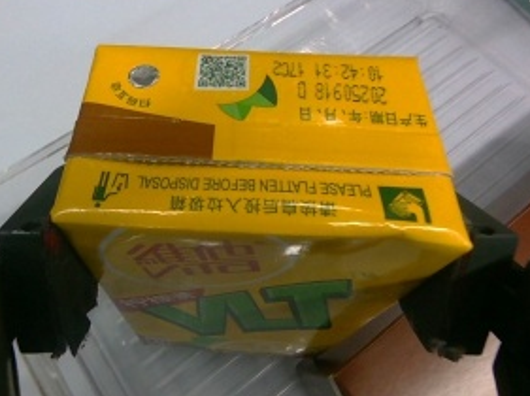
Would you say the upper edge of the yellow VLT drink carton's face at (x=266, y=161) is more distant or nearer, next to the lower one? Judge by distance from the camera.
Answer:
more distant
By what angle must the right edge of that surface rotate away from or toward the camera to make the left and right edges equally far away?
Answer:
turn it toward the camera by 8 deg
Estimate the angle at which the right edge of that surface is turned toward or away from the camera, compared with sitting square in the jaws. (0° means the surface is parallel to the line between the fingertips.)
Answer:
toward the camera by 1 deg
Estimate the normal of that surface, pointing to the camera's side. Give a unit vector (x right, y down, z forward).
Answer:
x=0.12, y=-0.40, z=-0.91
